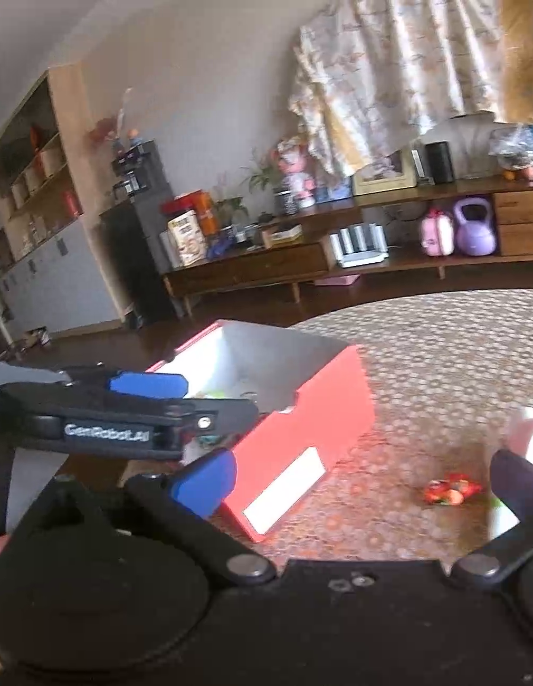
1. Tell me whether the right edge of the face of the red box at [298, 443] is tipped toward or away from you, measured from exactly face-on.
Away.
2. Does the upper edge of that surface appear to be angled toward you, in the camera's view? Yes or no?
Yes.
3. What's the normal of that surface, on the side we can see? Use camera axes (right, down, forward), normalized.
(0.60, 0.13, -0.79)
